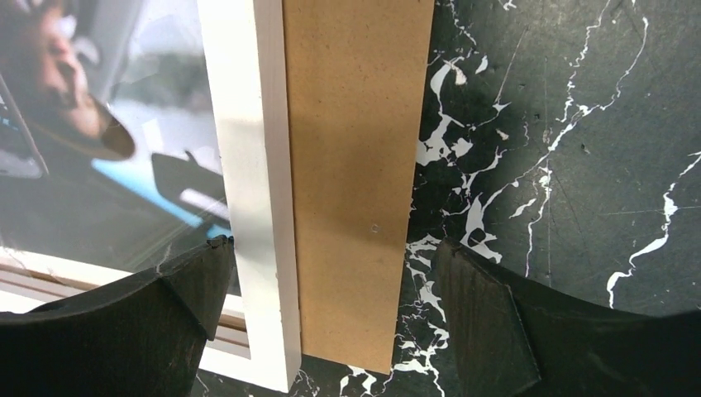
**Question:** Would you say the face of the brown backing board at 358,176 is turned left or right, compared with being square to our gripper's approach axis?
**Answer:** Left.

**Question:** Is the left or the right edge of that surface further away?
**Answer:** Left.

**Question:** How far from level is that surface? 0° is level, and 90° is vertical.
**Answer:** 1°.

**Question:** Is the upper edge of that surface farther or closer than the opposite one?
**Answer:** Closer.

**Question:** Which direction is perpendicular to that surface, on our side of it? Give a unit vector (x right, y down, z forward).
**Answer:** x=-0.26, y=0.43, z=-0.87

